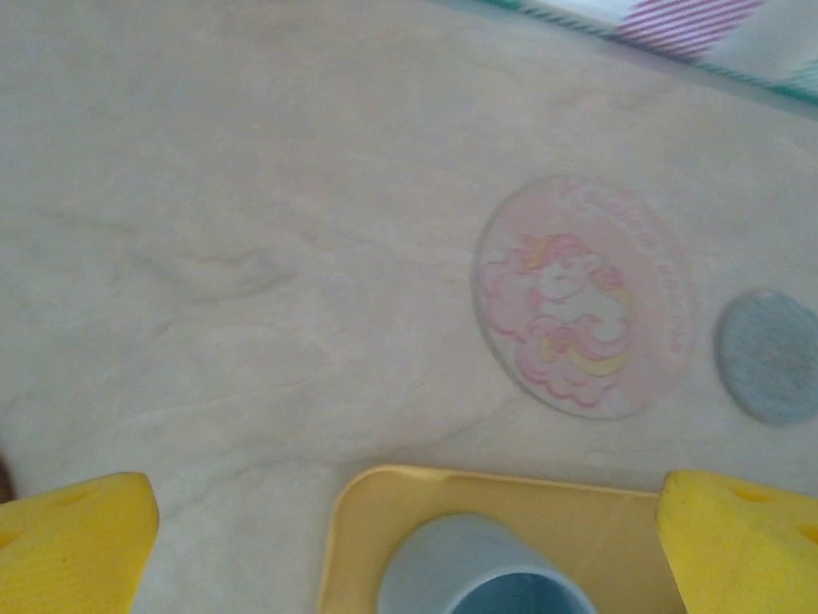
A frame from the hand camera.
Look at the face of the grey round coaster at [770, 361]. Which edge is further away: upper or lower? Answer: upper
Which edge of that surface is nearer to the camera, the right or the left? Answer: left
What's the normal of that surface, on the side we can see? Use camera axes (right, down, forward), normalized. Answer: [0.22, -0.20, -0.95]
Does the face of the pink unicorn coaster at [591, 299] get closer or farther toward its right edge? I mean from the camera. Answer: farther
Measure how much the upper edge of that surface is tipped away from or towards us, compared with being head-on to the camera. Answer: away by 14°
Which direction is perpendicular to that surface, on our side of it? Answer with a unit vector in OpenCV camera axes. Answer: [0.24, -0.19, -0.95]
